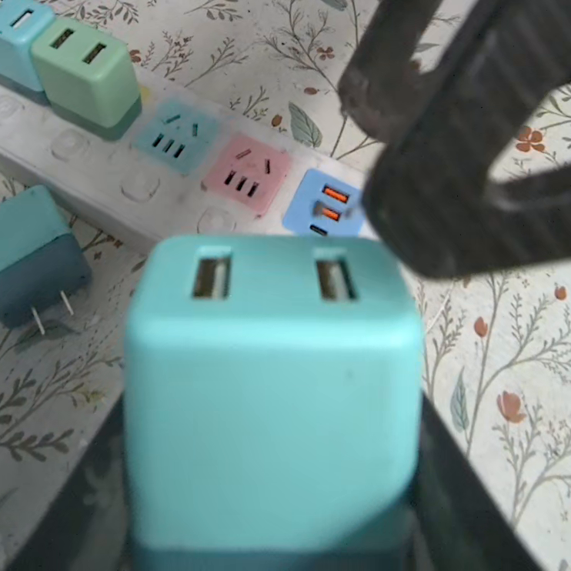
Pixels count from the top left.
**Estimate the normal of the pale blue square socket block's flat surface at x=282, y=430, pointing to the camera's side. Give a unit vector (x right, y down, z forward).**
x=0.04, y=0.40, z=-0.92

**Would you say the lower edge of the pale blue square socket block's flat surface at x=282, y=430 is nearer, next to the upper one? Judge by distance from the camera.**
No.

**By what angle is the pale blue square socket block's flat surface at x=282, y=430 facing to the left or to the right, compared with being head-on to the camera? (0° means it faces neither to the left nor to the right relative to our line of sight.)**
2° to the right.

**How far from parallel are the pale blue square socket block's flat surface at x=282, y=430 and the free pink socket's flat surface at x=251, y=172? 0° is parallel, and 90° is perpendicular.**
43°.

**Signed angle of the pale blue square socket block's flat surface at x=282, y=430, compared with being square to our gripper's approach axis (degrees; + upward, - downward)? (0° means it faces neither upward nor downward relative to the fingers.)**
21

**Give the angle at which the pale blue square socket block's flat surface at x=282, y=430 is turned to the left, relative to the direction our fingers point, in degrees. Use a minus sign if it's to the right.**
0

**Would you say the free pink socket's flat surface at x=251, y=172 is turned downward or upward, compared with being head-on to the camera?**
Upward.

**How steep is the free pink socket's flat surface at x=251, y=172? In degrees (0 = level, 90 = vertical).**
0°.

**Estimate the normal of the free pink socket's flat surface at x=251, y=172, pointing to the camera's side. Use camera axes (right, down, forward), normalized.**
x=0.08, y=-0.34, z=-0.94

